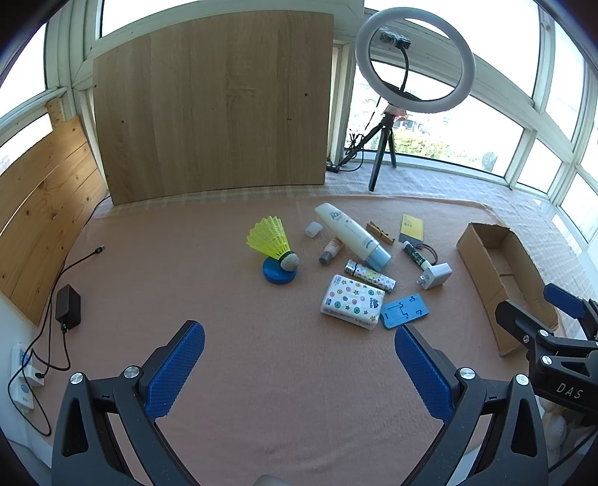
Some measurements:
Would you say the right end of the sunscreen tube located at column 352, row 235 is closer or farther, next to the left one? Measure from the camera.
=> Closer
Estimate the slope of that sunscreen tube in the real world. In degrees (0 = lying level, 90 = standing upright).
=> 13 degrees
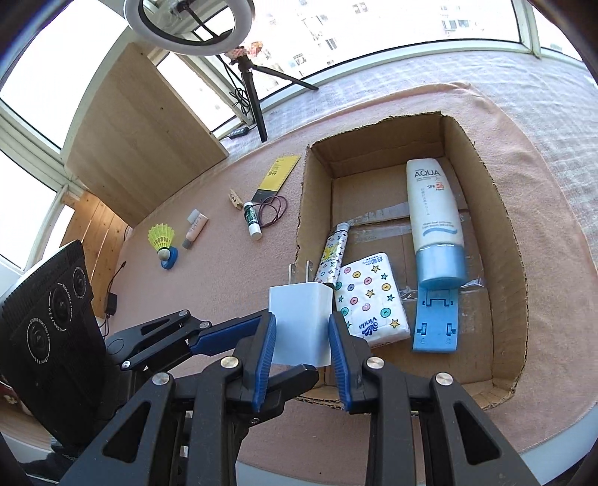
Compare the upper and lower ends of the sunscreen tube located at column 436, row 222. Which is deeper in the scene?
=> Upper
